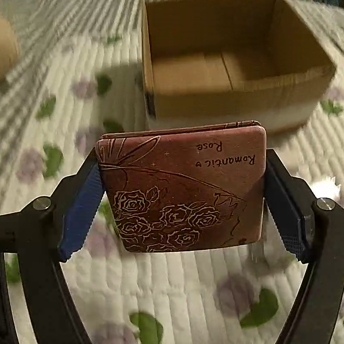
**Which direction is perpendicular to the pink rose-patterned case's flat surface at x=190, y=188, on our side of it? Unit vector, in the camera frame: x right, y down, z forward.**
[-0.04, 0.46, -0.89]

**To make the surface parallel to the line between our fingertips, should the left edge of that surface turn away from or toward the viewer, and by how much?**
turn it 1 deg toward the viewer

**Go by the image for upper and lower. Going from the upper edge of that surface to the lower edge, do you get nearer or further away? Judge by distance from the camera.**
further away

